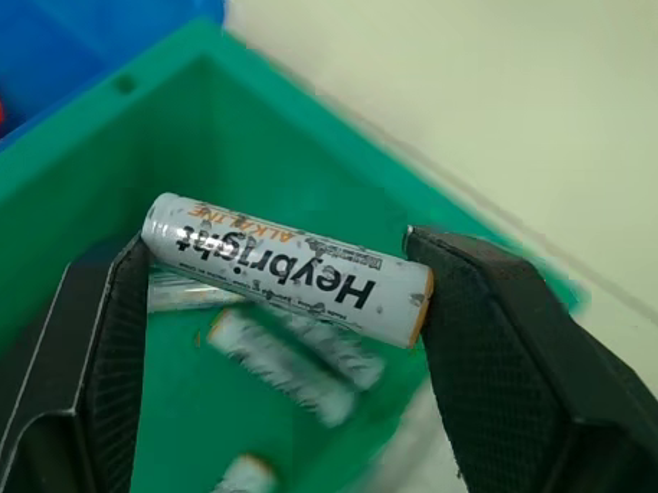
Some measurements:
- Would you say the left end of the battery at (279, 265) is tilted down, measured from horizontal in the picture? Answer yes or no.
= no
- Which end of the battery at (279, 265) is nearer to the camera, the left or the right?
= the right end
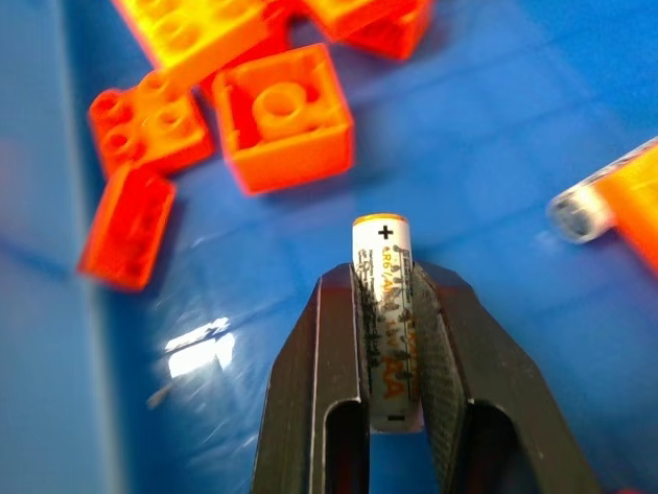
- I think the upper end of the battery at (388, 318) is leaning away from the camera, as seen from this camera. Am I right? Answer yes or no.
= yes
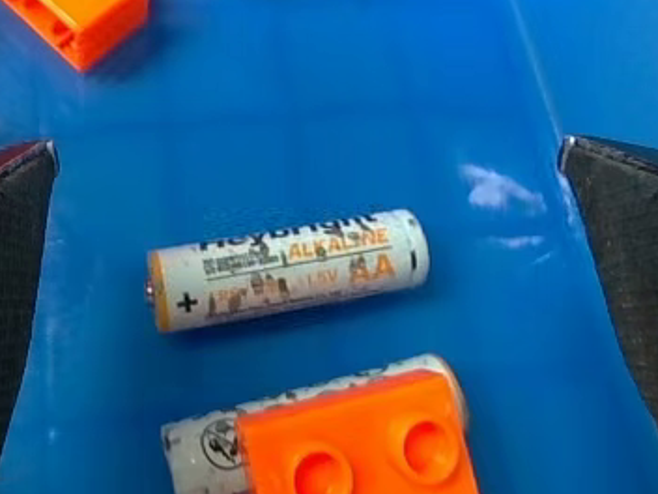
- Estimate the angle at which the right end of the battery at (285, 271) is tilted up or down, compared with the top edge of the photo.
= up by 11°
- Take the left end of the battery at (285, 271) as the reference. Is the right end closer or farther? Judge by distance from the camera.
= farther
